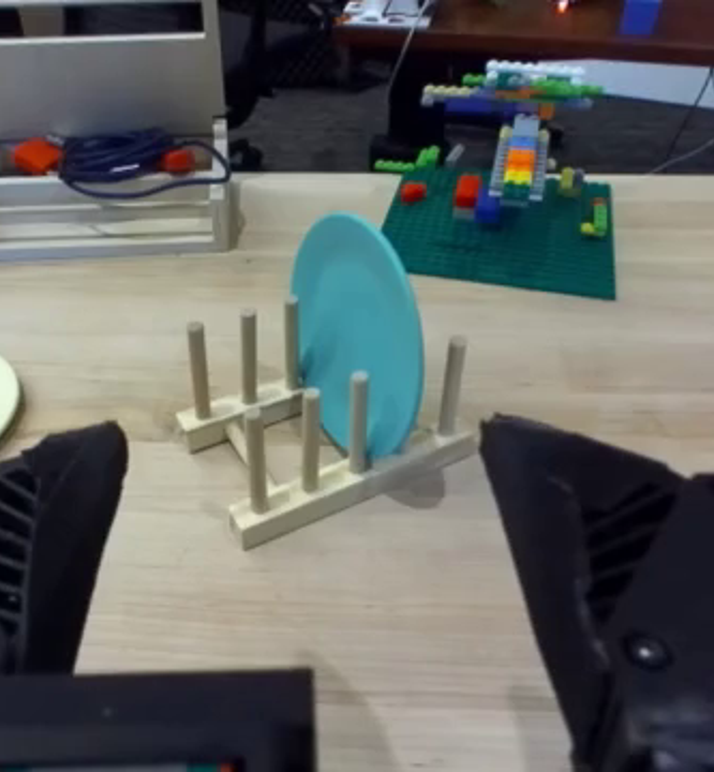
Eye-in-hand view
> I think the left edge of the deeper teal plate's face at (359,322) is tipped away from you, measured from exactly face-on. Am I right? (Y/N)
Y
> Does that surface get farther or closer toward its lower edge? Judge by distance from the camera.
farther
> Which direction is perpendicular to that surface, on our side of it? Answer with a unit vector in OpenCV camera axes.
(-0.87, 0.18, -0.46)
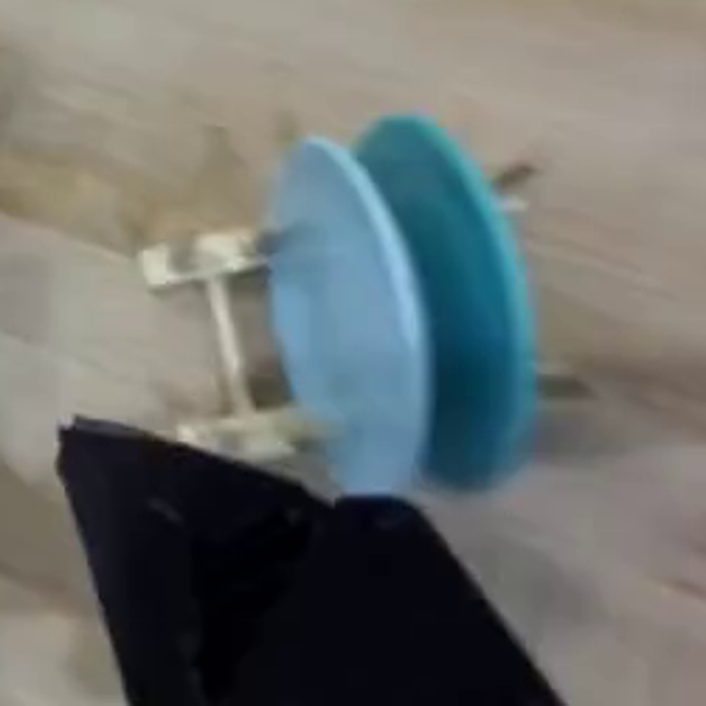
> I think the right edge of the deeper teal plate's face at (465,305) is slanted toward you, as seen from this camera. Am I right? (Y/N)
Y
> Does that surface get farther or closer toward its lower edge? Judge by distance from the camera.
farther
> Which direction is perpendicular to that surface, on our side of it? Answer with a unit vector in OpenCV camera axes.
(-0.91, 0.14, -0.38)
